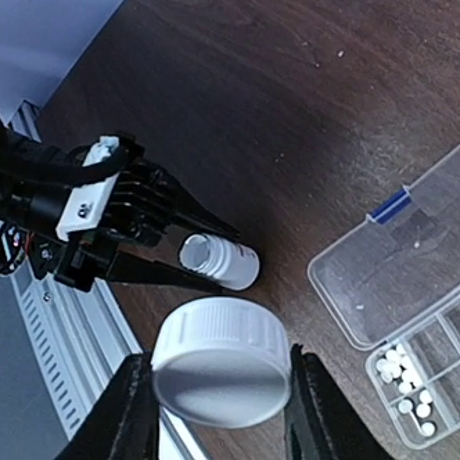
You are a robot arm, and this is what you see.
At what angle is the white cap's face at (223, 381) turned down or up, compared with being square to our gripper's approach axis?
Up by 6°.
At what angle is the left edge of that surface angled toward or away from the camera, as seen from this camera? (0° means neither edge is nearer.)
0°.
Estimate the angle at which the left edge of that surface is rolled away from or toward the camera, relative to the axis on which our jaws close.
0°.
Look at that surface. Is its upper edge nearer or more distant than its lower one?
Nearer.
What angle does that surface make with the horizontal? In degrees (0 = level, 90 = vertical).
58°.
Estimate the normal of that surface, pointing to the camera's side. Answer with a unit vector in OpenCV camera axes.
(0.02, 0.51, -0.86)
